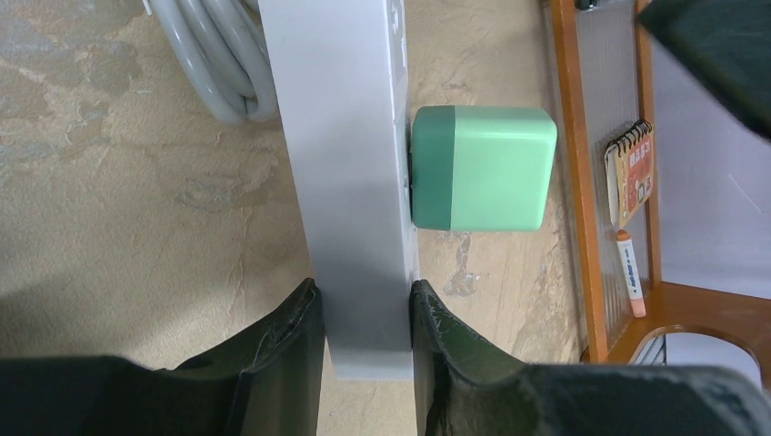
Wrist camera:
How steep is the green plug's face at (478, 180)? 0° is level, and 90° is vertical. 50°
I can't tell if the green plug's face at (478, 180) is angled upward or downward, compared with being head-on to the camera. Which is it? downward
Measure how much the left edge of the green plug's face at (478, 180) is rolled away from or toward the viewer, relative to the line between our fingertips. away from the viewer by 6°
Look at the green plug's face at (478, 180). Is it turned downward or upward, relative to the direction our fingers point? upward
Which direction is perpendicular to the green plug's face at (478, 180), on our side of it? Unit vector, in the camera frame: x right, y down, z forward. [-0.11, 0.45, -0.89]
